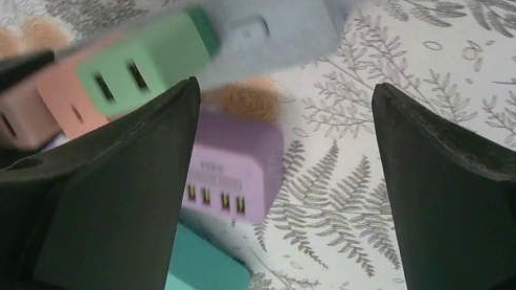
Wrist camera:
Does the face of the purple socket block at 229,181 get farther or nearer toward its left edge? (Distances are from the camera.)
Farther.

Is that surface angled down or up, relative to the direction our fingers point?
Up.

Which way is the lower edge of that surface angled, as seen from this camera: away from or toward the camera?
Away from the camera.

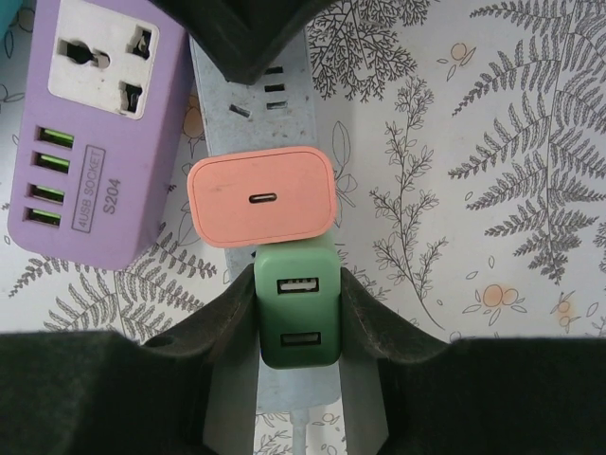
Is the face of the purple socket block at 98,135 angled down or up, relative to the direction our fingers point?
Up.

